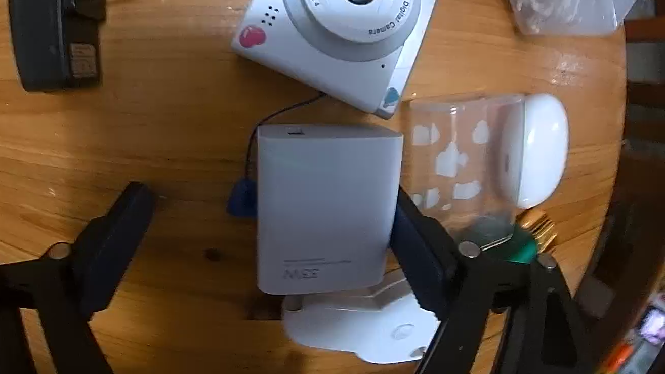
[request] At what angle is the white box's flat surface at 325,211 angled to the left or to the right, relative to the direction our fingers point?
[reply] 0 deg.
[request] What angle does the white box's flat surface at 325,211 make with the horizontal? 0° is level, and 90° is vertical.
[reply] 0 deg.
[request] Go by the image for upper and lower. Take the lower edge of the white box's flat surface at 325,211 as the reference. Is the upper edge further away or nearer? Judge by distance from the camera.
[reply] Nearer.
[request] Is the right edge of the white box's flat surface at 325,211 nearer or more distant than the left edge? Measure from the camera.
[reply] More distant.
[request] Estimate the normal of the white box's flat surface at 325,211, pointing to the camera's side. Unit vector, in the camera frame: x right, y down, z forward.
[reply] [0.23, 0.34, -0.91]
